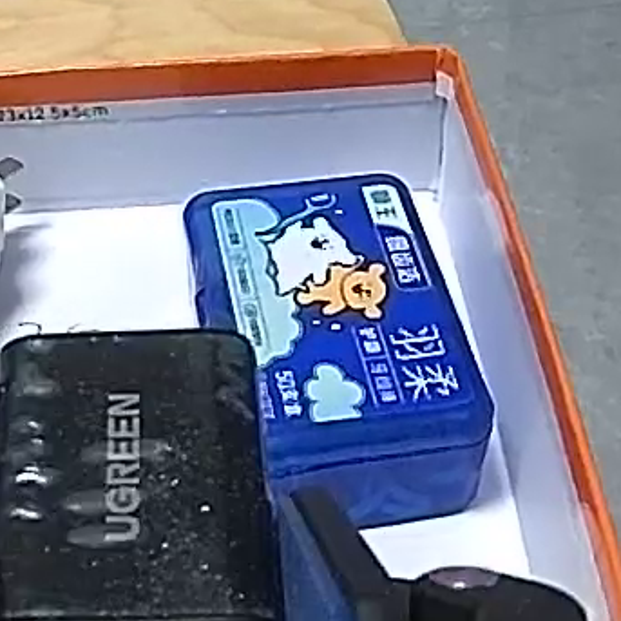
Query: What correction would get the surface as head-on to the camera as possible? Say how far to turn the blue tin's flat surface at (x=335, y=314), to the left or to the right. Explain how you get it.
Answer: Normal (right, down, forward): (0.02, -0.72, -0.69)
Result: turn it left by 3 degrees
